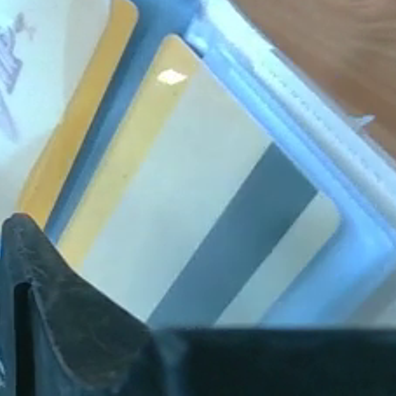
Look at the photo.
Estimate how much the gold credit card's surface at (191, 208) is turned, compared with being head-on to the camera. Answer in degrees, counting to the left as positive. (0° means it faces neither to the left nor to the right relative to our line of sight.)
30

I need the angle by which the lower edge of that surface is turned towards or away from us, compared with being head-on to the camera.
18 deg away

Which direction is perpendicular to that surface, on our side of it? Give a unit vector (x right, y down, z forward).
x=-0.48, y=0.26, z=-0.84

